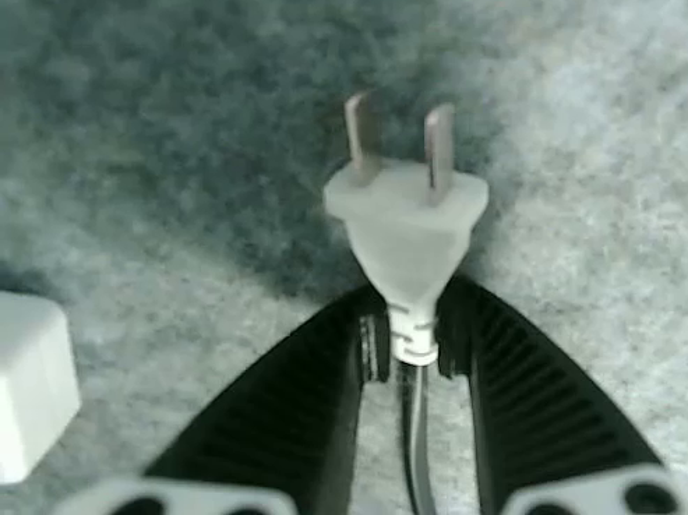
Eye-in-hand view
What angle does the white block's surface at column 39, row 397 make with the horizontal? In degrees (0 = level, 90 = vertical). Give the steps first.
Normal (right, down, forward): x=0.99, y=0.14, z=-0.11
Up: x=-0.17, y=0.57, z=-0.81
Result: 90 degrees
